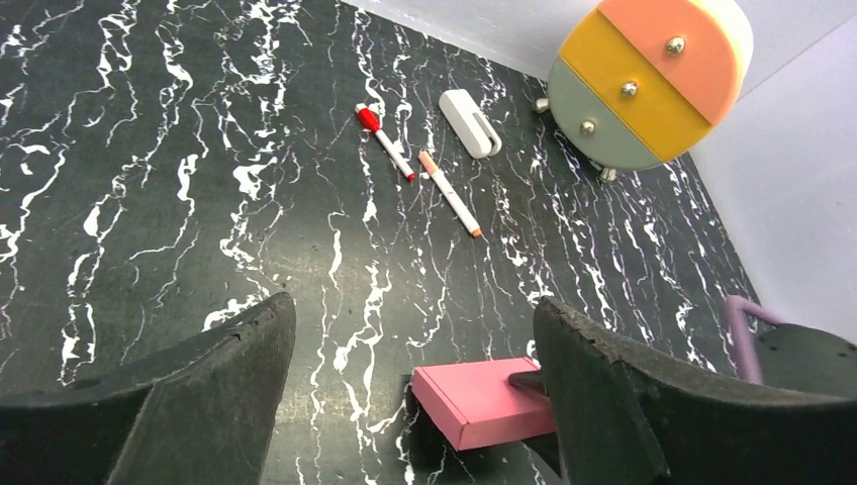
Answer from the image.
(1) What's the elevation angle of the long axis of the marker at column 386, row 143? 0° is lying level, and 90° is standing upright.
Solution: 2°
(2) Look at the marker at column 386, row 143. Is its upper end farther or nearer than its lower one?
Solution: farther
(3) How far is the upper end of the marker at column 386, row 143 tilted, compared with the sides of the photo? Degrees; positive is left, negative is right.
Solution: 36
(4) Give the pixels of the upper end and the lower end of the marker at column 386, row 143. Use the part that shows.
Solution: column 357, row 104 and column 413, row 179
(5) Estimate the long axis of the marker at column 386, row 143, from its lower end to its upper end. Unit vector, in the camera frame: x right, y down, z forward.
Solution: [-0.58, -0.80, 0.11]
